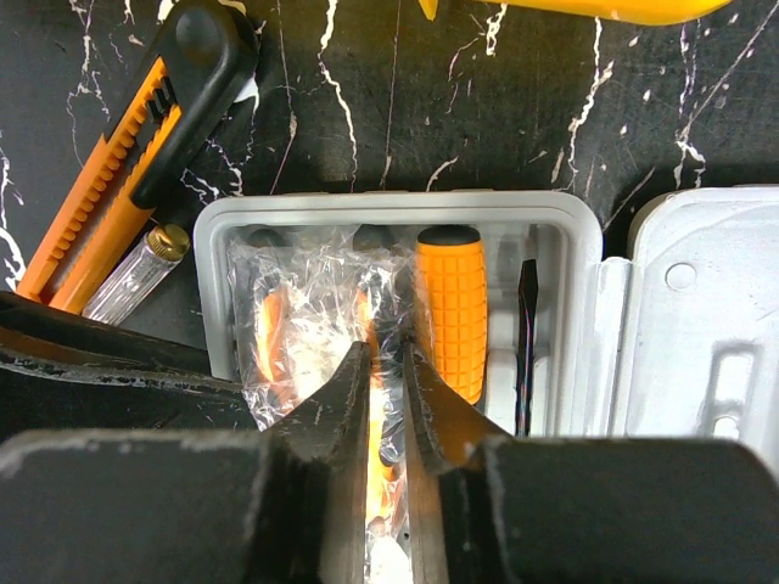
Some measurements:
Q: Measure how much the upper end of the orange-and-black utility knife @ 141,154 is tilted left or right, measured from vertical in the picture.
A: 33° right
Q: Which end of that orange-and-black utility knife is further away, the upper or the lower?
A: lower
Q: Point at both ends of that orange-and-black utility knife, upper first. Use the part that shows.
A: 237,9 and 44,304
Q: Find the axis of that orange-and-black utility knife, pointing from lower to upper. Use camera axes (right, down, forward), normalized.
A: (0.68, -0.61, -0.40)
